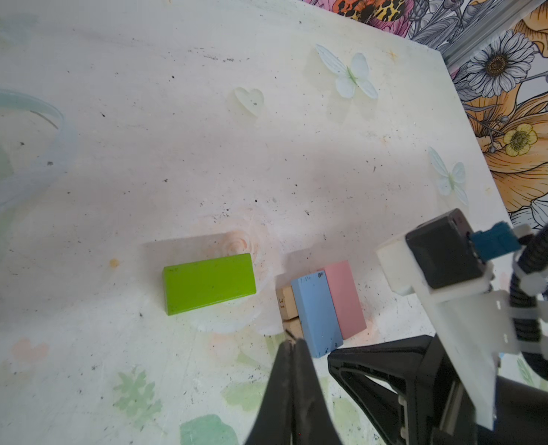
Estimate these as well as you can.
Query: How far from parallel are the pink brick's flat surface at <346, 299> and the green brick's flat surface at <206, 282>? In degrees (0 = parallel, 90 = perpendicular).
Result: 0°.
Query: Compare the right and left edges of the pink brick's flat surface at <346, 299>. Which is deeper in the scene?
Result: Right.
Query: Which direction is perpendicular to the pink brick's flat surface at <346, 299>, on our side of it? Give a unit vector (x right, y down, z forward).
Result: [0.40, -0.27, -0.88]
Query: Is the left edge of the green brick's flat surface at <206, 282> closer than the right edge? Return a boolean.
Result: True
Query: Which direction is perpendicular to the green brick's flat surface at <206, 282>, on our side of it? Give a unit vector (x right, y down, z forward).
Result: [0.40, -0.27, -0.88]
